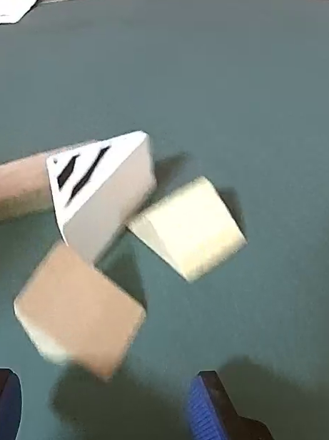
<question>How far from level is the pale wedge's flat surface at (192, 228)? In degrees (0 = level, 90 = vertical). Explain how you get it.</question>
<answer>Normal (right, down, forward): (0.31, -0.15, -0.94)
Up: (-0.10, -0.71, -0.70)
Result: 43°</answer>
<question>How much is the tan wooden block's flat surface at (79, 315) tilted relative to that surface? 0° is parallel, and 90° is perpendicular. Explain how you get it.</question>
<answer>Normal (right, down, forward): (0.57, -0.35, -0.74)
Other normal: (0.31, -0.15, -0.94)
Result: 22°</answer>
